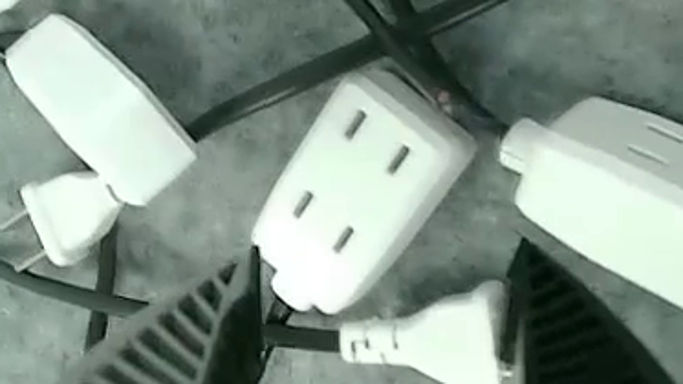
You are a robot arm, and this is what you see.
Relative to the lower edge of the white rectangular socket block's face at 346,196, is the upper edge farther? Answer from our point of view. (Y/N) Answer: N
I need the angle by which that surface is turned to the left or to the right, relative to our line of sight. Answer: 19 degrees to the left
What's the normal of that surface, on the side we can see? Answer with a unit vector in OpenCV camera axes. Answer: [-0.33, 0.21, -0.92]
